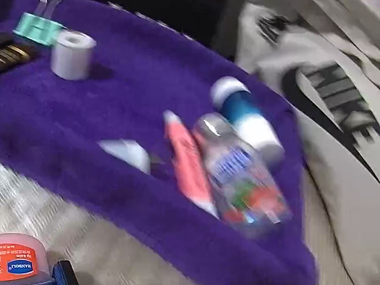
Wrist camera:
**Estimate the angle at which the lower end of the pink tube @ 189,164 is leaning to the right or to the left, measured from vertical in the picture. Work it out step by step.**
Ends: lower 204,219; upper 169,111
Result: 18° to the right

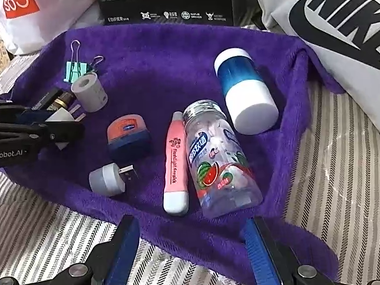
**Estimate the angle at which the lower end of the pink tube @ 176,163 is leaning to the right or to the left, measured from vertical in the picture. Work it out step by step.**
Ends: lower 176,215; upper 176,111
Result: 0°

